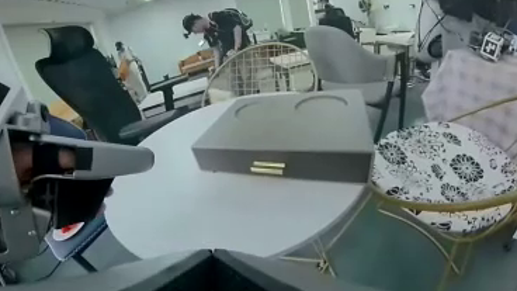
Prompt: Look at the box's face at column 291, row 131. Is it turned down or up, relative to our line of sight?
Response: Up.

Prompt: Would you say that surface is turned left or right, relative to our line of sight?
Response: Left.

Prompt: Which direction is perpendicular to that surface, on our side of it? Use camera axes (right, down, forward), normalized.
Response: x=-0.19, y=-0.84, z=-0.51

